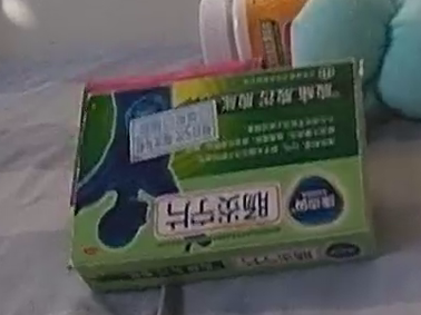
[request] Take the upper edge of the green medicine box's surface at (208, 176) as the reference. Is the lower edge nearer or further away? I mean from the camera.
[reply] Nearer
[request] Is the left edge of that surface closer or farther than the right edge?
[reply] Farther
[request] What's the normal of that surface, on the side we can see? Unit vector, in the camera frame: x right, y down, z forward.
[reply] [-0.29, -0.52, -0.80]
